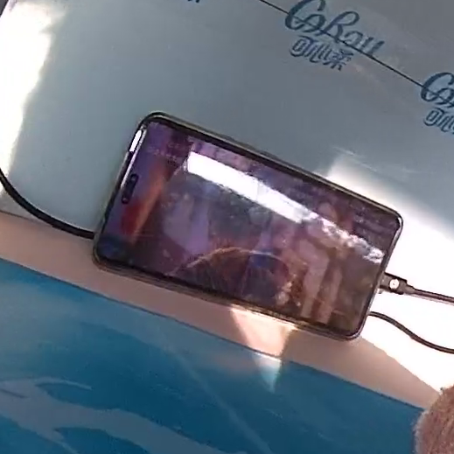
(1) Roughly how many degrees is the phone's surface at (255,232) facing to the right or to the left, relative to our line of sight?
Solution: 12° right
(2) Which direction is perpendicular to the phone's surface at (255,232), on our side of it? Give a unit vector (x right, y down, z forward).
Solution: [0.17, 0.04, -0.98]
